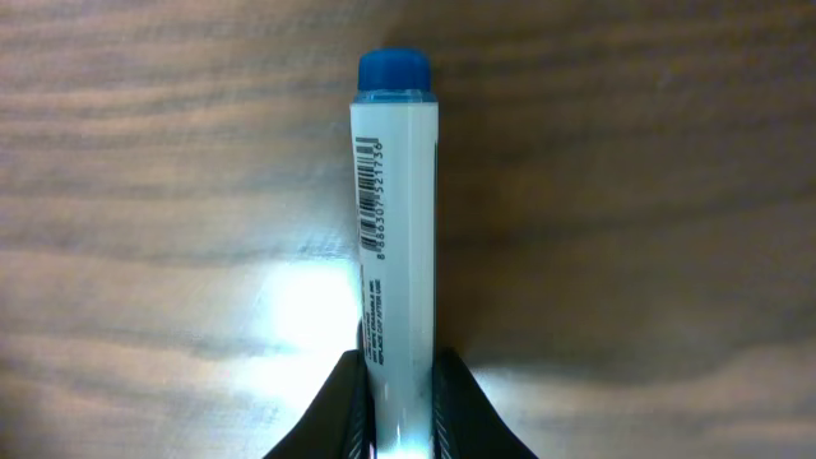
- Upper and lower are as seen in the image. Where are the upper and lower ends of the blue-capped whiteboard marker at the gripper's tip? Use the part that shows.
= (394, 49) and (401, 458)
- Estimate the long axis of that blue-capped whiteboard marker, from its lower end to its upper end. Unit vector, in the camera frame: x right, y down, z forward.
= x=-0.01, y=-0.97, z=-0.25
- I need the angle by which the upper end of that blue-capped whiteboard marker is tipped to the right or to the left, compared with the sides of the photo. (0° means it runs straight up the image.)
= 1 deg to the left
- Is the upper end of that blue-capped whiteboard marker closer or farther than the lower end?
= Closer
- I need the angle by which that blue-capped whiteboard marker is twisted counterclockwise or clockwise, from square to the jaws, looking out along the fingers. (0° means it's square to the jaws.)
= 1 deg counterclockwise
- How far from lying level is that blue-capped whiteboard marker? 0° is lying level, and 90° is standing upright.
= 3 deg
